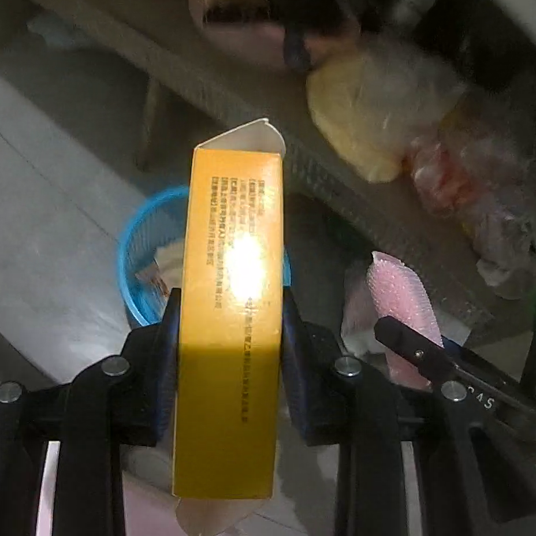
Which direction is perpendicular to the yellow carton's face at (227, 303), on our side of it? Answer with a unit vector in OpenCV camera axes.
[0.17, -0.15, -0.97]
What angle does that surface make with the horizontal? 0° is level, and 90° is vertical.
18 degrees.
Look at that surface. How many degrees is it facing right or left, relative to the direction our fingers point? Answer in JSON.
{"direction": "right", "degrees": 3}
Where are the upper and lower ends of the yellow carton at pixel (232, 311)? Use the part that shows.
(244, 117) and (217, 501)
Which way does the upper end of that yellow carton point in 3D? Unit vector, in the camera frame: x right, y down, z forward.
[0.04, -0.99, 0.16]
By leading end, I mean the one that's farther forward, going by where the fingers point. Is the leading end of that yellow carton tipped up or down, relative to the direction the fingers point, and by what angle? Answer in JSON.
{"direction": "up", "degrees": 57}
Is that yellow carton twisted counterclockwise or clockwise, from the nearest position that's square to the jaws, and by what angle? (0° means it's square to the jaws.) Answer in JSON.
{"direction": "clockwise", "degrees": 5}
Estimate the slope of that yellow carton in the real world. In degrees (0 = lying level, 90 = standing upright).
13 degrees.
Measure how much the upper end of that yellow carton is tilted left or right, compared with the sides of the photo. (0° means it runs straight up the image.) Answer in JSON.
{"direction": "right", "degrees": 4}
